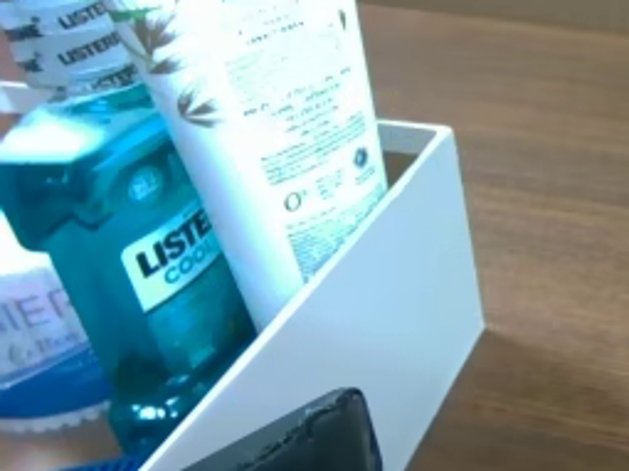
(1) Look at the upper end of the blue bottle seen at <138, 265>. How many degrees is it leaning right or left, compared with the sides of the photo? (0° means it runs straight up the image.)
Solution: Left by 21 degrees
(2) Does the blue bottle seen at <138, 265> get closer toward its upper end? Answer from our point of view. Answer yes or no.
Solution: Yes
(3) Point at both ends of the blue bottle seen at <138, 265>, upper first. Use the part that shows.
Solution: <73, 94> and <200, 429>
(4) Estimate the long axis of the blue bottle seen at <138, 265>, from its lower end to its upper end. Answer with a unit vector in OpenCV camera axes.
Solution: x=-0.19, y=-0.81, z=-0.55
